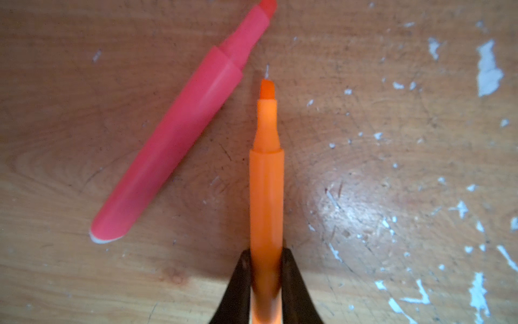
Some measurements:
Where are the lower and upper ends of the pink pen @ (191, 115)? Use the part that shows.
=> (96, 243) and (275, 0)
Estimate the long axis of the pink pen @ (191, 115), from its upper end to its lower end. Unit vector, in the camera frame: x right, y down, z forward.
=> x=-0.66, y=0.73, z=0.18
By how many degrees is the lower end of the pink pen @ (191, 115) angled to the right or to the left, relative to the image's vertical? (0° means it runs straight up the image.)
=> to the left by 36°
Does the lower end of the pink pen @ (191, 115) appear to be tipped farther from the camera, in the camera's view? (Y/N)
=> Y
